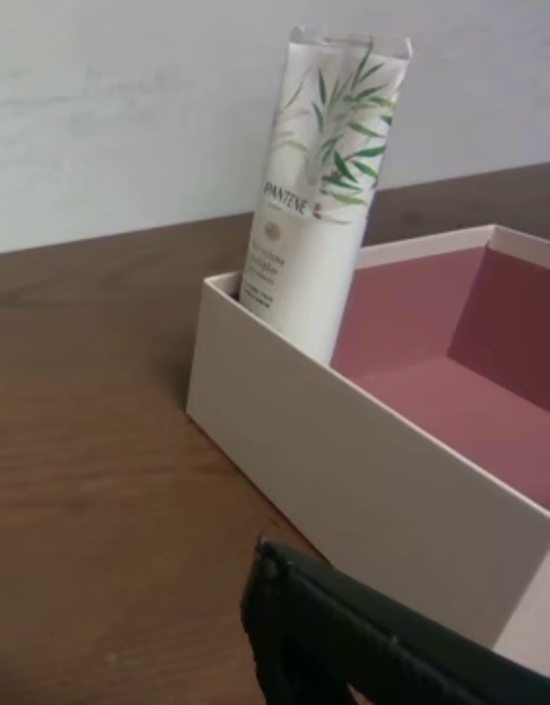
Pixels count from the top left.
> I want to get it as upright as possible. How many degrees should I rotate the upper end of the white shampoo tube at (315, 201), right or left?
0°
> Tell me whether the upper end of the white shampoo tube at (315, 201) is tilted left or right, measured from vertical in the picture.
right
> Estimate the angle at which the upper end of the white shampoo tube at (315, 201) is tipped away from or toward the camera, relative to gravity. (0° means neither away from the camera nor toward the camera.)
away by 4°
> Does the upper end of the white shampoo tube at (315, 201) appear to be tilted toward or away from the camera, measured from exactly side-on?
toward
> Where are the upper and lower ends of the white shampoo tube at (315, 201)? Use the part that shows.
(353, 24) and (281, 356)
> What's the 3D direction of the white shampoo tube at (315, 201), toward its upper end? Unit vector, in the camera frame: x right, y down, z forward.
[0.17, -0.88, -0.44]
